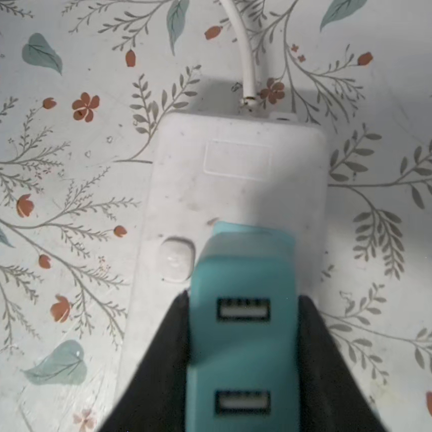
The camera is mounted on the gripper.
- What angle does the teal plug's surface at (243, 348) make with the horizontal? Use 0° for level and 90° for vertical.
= 9°
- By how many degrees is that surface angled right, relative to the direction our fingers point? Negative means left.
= 0
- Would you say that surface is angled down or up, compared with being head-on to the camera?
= down
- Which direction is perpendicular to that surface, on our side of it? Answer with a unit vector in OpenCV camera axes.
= (-0.07, 0.10, -0.99)
